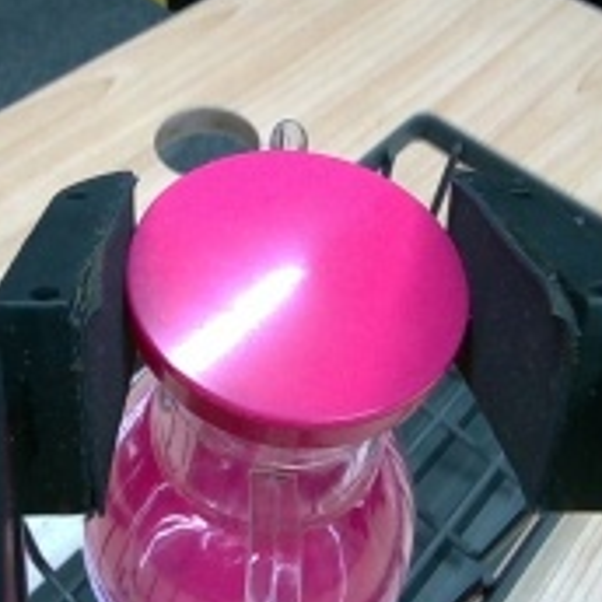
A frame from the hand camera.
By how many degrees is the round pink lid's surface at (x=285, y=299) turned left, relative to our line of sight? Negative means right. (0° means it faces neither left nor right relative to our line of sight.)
-8
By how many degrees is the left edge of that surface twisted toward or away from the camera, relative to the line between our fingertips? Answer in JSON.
{"direction": "toward", "degrees": 3}
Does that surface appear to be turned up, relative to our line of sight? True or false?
True.
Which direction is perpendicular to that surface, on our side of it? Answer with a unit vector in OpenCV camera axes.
x=0.13, y=-0.58, z=-0.81
